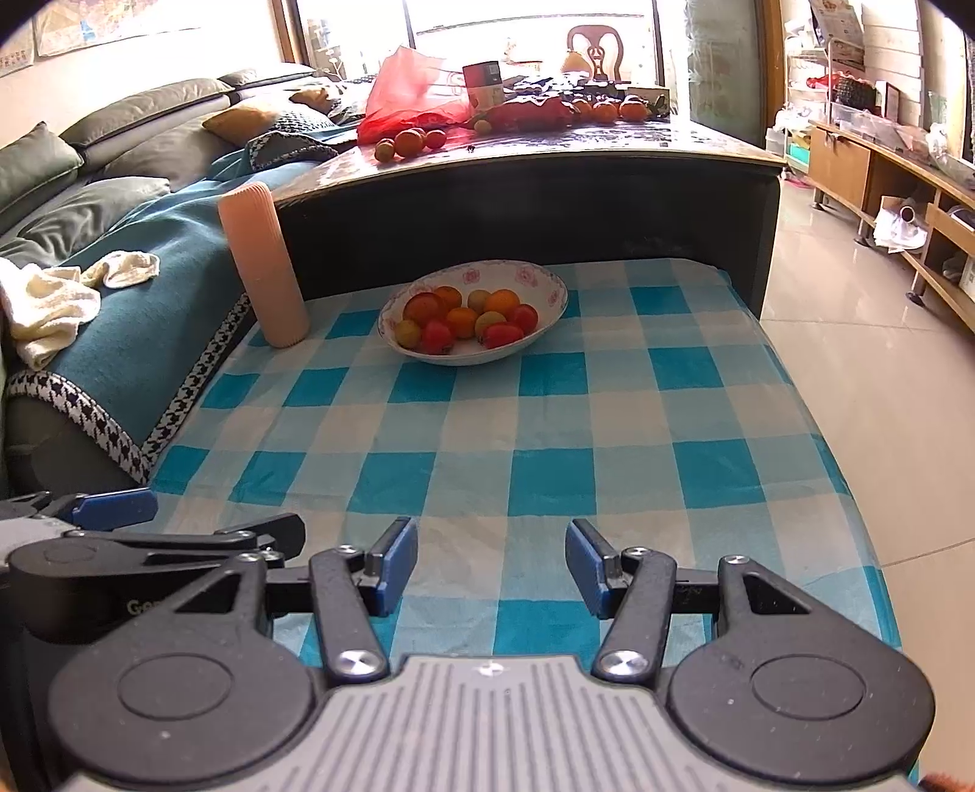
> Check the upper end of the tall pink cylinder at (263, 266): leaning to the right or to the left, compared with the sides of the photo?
To the left
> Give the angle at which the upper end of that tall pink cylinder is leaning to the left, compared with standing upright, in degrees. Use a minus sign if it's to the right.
-3
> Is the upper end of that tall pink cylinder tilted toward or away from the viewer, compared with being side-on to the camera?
Toward the viewer
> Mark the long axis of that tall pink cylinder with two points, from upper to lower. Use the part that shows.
(238, 187) and (292, 344)
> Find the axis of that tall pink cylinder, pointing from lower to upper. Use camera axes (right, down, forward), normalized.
[-0.10, -0.77, -0.63]
